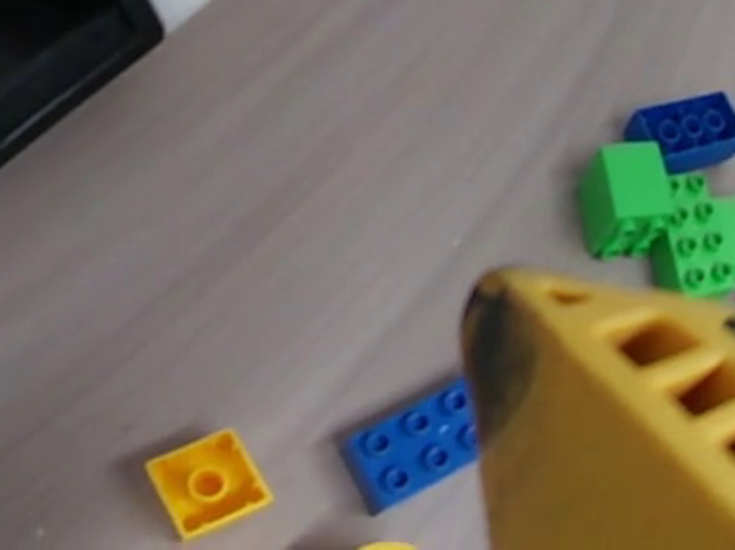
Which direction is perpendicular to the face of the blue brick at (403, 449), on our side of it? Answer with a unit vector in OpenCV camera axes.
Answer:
(0.15, -0.45, -0.88)
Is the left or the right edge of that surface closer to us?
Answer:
Left.
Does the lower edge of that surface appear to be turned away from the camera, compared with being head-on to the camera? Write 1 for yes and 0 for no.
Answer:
0
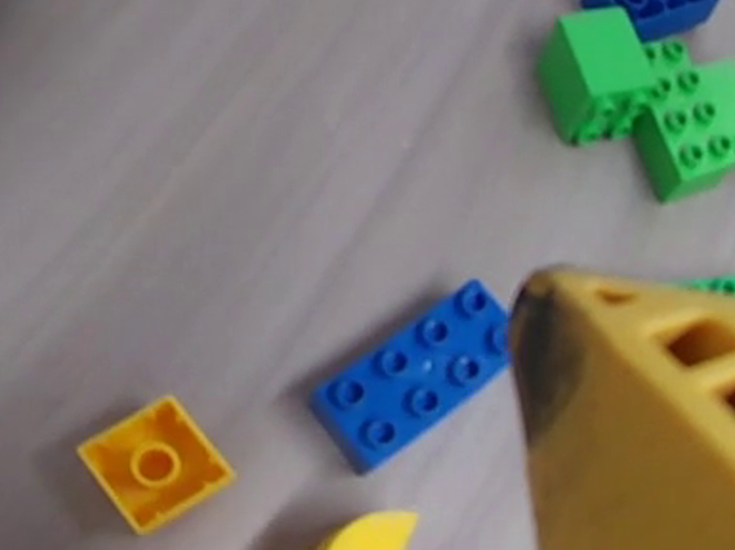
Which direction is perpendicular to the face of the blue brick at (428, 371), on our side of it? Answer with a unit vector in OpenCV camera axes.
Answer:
(0.16, -0.36, -0.92)
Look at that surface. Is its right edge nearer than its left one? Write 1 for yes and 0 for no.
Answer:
0
